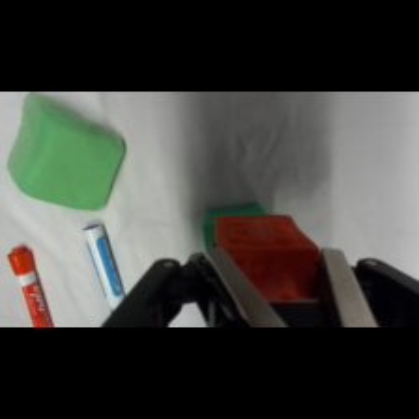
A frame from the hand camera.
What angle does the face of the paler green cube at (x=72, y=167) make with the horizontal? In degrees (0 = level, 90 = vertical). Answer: 40°
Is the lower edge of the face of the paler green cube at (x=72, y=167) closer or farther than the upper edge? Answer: Farther
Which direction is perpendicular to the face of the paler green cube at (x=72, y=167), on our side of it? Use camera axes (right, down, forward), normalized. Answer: [0.51, 0.50, -0.70]
